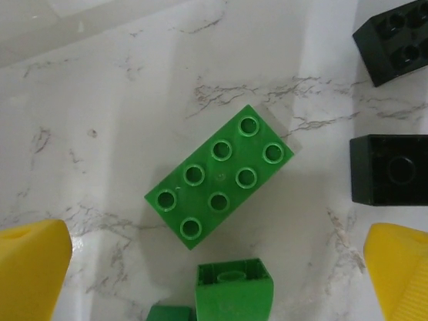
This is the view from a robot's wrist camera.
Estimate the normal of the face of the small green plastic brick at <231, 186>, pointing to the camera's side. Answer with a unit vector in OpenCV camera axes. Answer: [-0.01, -0.05, -1.00]
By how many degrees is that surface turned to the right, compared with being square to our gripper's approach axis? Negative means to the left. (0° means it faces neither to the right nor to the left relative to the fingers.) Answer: 0
